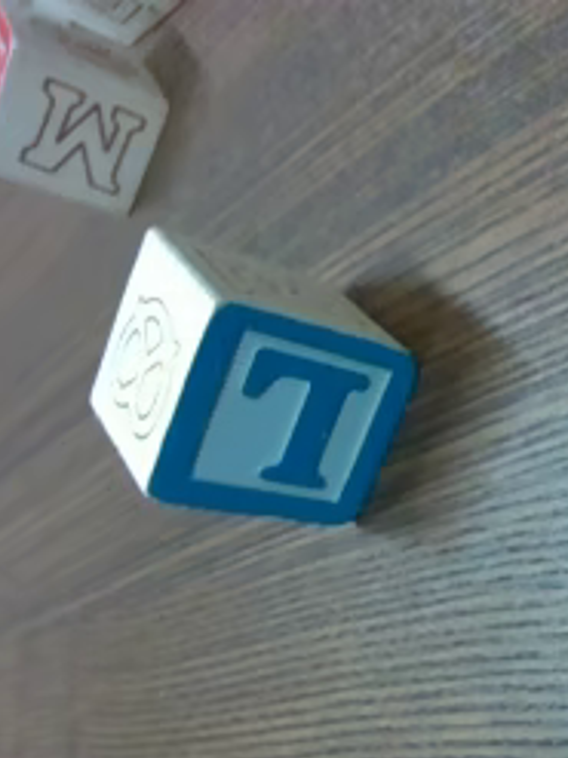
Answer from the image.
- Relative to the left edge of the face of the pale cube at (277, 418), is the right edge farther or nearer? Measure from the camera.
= Farther.
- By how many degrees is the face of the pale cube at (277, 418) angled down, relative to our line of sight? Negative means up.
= 26
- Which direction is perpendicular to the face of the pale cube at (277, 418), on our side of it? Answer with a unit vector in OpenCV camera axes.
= x=0.30, y=0.39, z=-0.87
